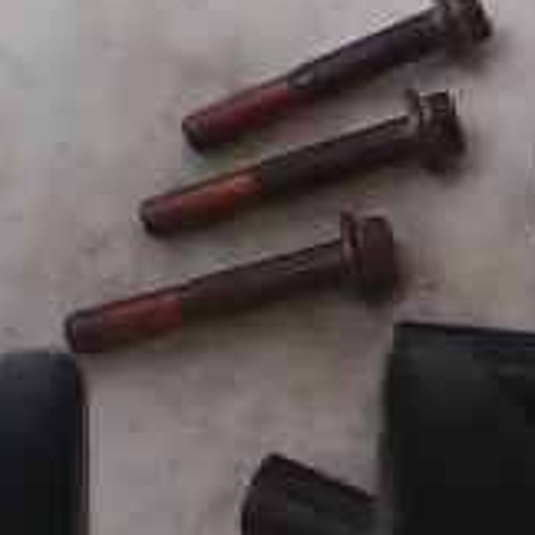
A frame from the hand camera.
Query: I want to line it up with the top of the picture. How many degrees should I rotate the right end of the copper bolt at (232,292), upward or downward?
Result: Turn it 15 degrees down.
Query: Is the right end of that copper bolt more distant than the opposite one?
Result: No.
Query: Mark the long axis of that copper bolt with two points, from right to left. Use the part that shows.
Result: (397,248) and (66,337)
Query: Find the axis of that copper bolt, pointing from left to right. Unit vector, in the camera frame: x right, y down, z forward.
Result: x=0.95, y=-0.25, z=-0.18
